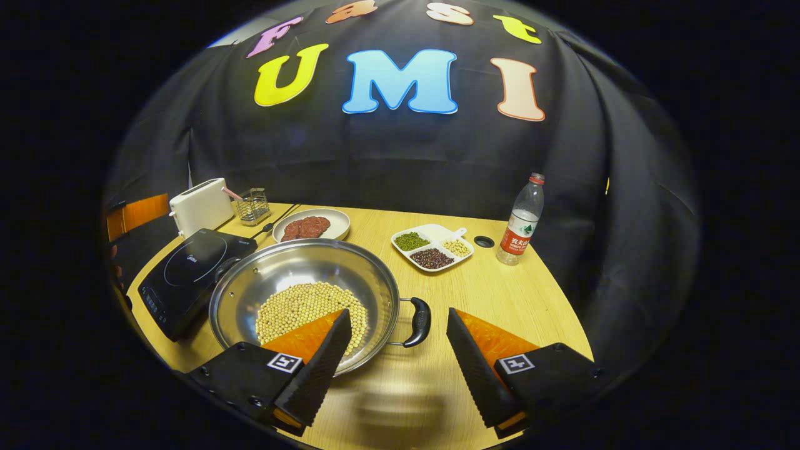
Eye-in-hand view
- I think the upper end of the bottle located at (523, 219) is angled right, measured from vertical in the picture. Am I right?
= yes
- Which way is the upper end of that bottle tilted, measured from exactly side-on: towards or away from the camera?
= towards the camera
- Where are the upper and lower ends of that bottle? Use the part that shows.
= (537, 173) and (505, 263)
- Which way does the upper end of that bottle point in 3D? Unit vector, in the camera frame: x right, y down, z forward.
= x=0.15, y=-0.93, z=-0.35
